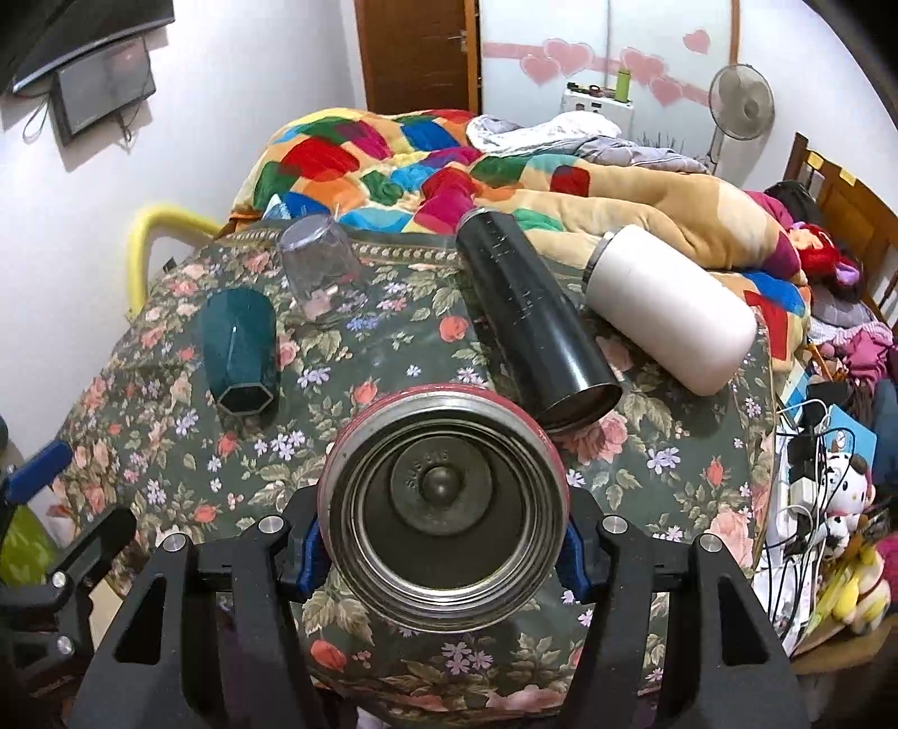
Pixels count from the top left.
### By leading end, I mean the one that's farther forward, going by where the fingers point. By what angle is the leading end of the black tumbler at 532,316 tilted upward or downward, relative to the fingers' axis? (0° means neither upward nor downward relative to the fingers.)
up by 41 degrees

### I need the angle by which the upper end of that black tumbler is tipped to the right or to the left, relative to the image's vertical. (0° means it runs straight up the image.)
left by 26 degrees

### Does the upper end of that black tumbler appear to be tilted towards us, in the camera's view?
no

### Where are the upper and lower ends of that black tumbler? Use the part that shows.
473,209 and 582,427

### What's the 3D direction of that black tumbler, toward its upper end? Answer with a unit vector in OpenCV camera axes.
[-0.22, -0.80, 0.56]

